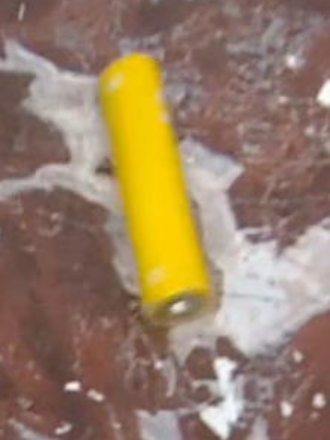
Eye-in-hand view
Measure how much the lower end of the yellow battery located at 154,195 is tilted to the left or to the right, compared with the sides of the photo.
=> Right by 13°.
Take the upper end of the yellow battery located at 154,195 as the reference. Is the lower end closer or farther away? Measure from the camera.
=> Closer.
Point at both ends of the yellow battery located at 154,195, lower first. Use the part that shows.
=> 184,324 and 123,58
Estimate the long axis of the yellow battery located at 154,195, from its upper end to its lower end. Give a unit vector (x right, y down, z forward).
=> (0.25, 0.85, -0.47)
